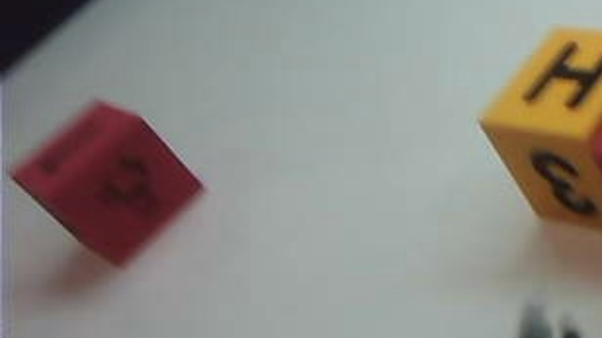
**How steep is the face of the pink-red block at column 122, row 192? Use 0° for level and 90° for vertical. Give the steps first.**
Normal (right, down, forward): [0.49, 0.23, -0.84]
Up: [-0.54, -0.69, -0.48]
Result: 89°

